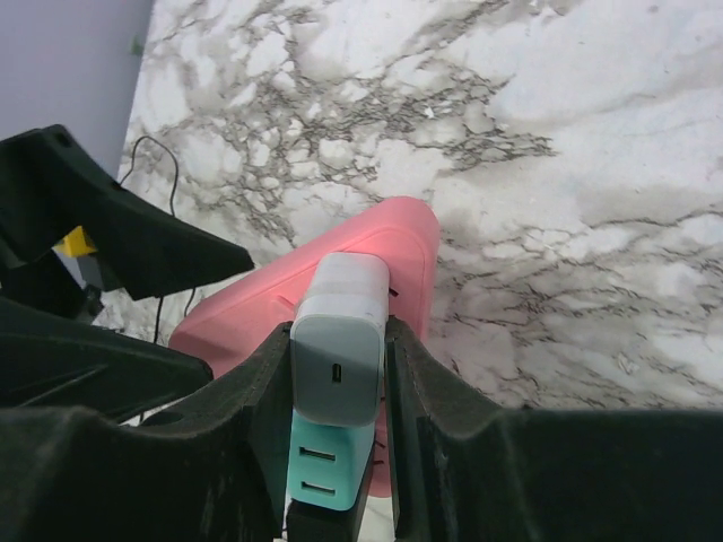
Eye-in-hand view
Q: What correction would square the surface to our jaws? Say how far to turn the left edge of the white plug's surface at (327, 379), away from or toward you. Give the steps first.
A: Normal (right, down, forward): [-0.06, 0.39, -0.92]
Line between the fingertips: [1.00, -0.02, -0.02]
Result: turn it 3 degrees toward me
